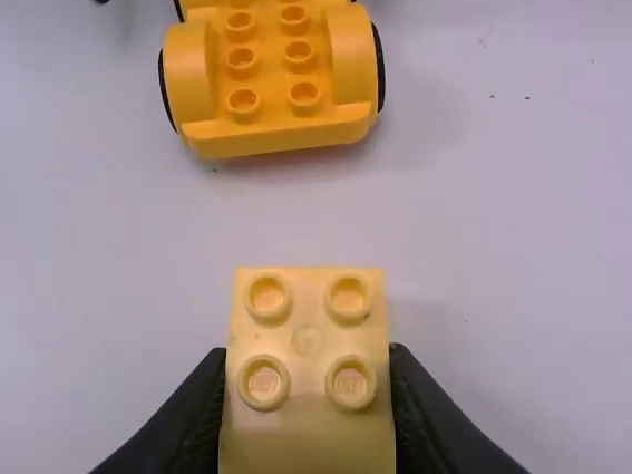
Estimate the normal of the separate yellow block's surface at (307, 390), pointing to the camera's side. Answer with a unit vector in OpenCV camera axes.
(0.03, -0.35, -0.94)
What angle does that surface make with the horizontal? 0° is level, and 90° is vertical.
7°.
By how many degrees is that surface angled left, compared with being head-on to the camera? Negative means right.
0
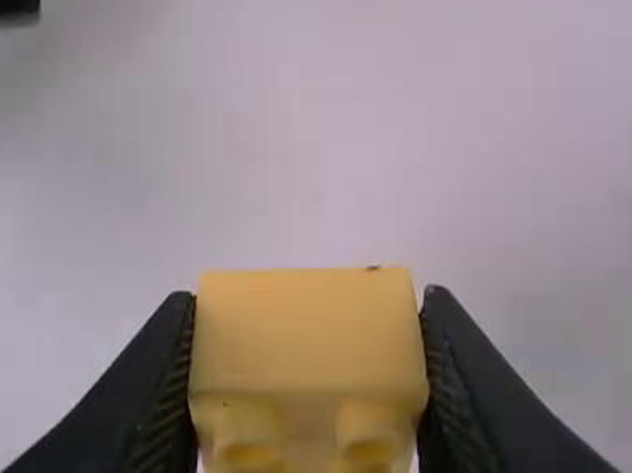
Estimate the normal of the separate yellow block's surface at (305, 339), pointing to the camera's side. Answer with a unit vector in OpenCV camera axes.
(-0.03, -0.60, -0.80)
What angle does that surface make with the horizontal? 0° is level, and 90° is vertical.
39°.
